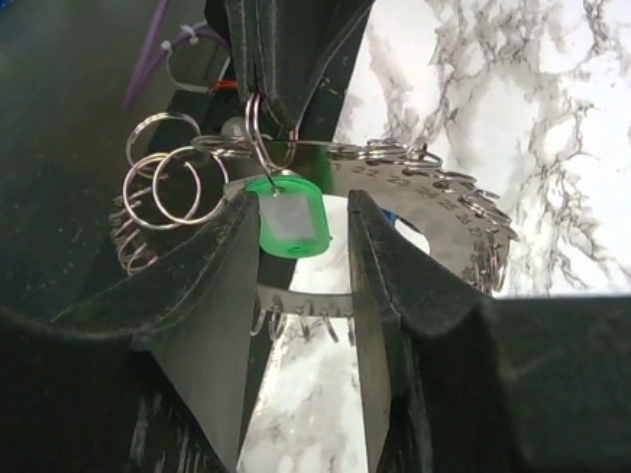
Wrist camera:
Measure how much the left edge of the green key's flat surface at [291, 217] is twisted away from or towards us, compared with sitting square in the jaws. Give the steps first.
Normal (right, down, forward): x=0.00, y=0.76, z=-0.65
Line between the fingertips: x=1.00, y=-0.01, z=-0.02
Result: 0 degrees
